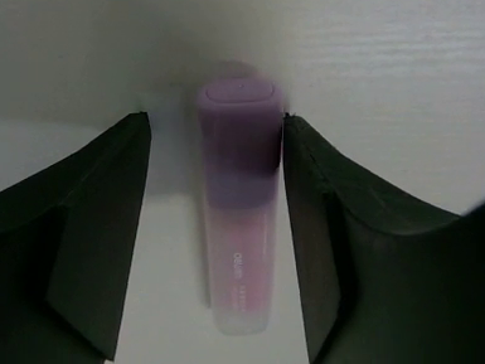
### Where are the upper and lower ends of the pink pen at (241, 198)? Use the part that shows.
(241, 77) and (242, 334)

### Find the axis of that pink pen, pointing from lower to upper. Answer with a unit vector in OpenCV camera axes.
(0.00, -0.67, -0.74)

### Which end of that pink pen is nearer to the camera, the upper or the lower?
The upper end.

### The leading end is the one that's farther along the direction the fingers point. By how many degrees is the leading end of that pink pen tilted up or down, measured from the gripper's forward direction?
74 deg up.

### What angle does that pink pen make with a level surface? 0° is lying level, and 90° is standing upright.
3 deg.

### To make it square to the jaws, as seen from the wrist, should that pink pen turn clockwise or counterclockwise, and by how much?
0 deg.

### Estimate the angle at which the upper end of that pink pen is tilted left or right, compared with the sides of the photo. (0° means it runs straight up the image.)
0 deg.

